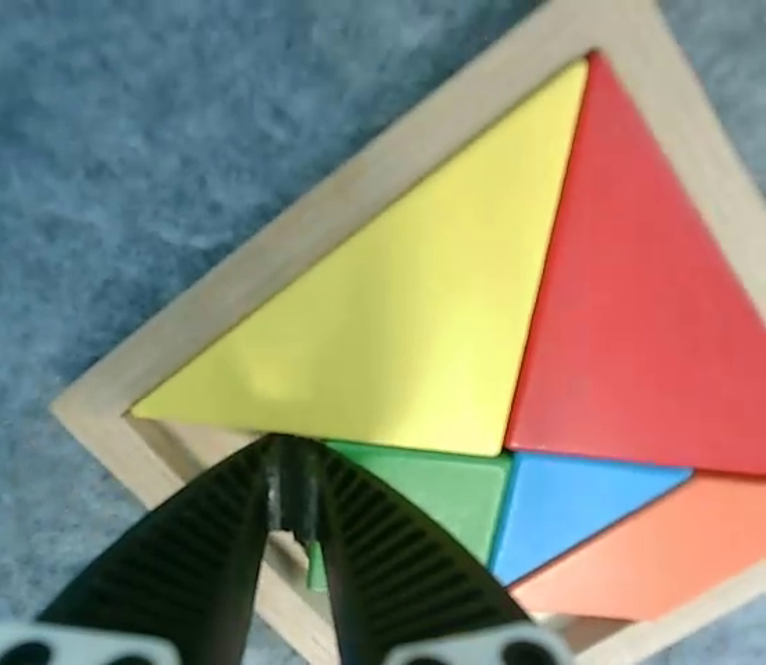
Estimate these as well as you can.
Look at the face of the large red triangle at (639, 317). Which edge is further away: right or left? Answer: The right edge
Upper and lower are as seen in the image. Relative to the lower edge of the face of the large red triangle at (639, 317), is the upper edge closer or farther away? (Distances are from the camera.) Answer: Closer
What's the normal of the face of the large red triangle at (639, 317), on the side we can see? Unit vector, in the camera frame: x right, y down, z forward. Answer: [0.08, 0.31, -0.95]
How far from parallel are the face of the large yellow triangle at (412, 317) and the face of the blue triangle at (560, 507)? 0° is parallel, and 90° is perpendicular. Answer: 1°
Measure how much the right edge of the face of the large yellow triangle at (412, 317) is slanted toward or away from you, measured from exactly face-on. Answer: 6° away from me
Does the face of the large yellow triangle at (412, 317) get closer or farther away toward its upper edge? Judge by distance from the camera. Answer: Closer
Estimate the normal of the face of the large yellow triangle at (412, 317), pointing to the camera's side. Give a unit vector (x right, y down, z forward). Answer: [0.05, 0.31, -0.95]
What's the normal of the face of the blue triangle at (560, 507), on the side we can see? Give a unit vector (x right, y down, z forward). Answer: [0.07, 0.33, -0.94]
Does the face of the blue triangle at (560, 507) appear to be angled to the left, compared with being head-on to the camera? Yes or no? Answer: No
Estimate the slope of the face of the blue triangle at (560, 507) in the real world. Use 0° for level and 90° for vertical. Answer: 1°
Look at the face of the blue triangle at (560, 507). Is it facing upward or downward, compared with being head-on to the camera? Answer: Downward
